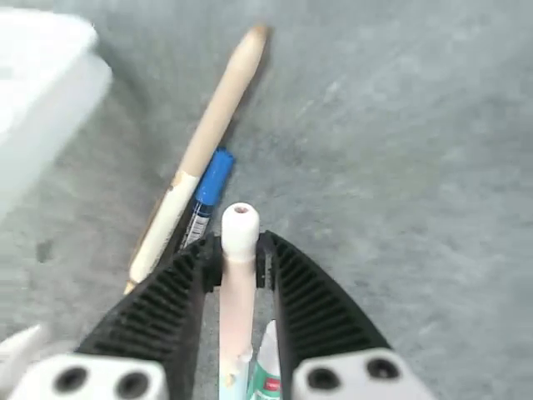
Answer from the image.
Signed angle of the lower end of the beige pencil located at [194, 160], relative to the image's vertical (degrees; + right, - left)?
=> -27
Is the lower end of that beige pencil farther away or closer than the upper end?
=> farther away
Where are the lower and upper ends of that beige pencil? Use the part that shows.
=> [126, 294] and [262, 25]
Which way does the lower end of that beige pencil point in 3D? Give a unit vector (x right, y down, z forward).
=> [-0.49, 0.82, 0.31]
